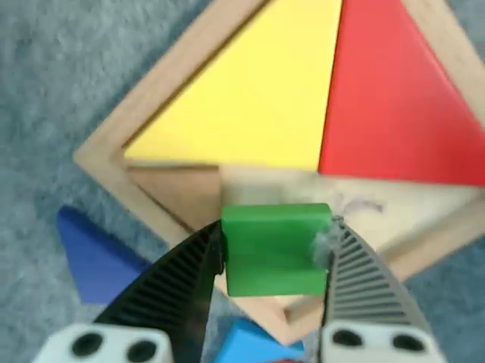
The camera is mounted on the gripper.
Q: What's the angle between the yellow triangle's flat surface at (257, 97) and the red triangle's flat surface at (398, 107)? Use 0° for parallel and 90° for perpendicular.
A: 0°
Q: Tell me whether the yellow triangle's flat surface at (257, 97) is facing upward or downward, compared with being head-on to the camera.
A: down
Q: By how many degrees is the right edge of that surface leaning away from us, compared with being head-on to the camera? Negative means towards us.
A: -1
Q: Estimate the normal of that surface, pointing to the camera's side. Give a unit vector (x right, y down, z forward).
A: (-0.06, 0.38, -0.92)
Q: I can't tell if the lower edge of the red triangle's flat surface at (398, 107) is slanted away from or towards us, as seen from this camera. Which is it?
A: away
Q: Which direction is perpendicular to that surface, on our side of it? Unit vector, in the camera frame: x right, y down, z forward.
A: (-0.06, 0.38, -0.92)
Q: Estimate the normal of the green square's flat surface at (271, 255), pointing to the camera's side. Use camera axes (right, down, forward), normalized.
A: (-0.02, 0.46, -0.89)
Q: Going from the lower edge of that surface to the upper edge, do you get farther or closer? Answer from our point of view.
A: closer
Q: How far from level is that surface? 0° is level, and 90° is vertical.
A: 4°
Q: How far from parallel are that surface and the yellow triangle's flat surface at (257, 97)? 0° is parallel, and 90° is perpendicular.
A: 5°
